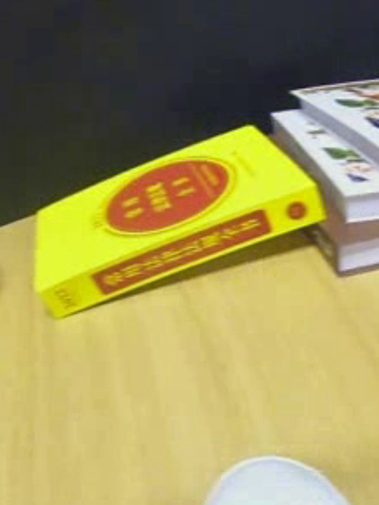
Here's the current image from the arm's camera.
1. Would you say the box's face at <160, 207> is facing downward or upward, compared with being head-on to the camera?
Up
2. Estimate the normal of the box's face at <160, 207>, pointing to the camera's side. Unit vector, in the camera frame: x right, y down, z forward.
[-0.35, -0.75, -0.56]
